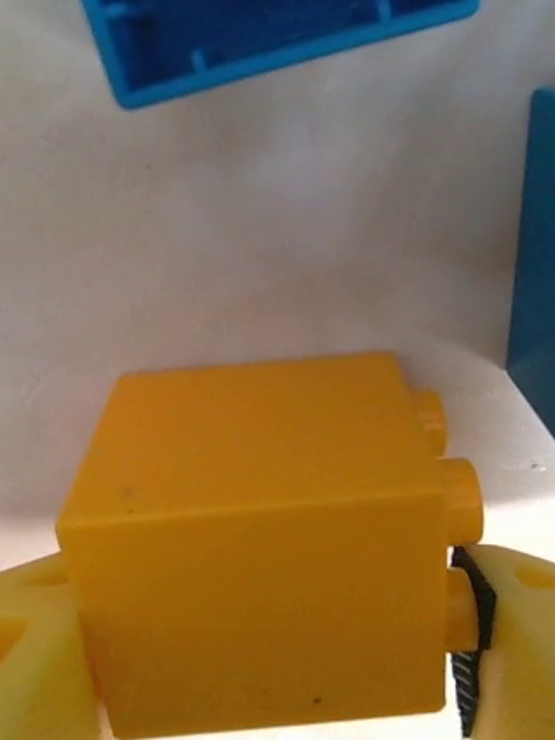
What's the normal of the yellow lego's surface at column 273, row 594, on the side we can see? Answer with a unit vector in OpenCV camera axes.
[0.02, 0.43, -0.90]
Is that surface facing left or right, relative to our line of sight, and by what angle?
right by 1 degree
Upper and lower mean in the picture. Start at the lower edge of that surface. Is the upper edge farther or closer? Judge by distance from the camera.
closer
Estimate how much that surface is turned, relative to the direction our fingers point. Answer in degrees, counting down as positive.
-4
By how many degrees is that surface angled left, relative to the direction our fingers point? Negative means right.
-2
